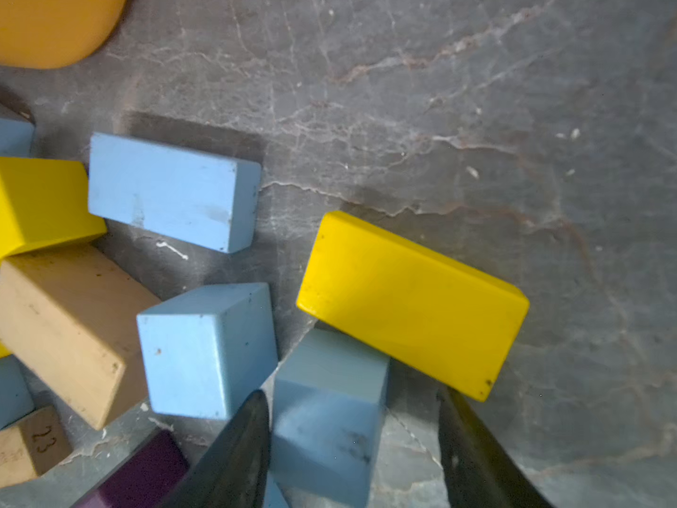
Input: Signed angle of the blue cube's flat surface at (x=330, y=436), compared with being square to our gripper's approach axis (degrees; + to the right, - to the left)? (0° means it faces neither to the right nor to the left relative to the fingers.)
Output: -9
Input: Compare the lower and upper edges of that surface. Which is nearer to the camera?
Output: Upper
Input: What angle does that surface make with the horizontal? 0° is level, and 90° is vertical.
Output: 6 degrees
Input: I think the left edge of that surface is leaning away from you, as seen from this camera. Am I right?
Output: Yes
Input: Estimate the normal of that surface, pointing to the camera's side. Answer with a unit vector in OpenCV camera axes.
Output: x=-0.20, y=0.19, z=-0.96
